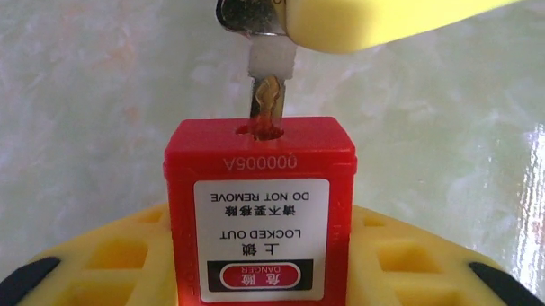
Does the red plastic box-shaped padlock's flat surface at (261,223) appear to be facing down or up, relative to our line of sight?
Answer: down
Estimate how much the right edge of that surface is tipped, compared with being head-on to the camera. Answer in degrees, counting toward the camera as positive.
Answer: -2
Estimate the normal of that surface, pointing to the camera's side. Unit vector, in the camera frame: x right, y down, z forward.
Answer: (0.06, 0.41, -0.91)
